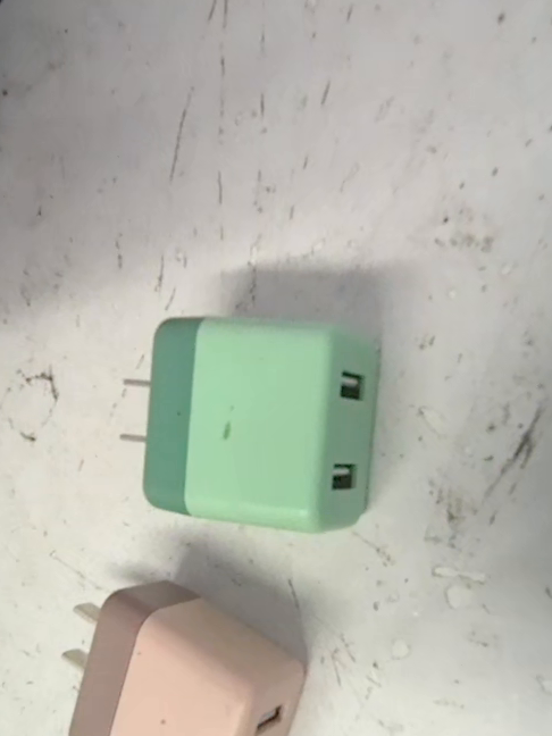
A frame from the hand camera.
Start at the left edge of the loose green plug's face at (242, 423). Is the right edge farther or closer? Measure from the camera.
closer

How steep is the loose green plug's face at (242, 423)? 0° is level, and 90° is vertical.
3 degrees

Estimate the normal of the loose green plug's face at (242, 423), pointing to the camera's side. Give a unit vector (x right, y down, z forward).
x=-0.48, y=-0.10, z=-0.87

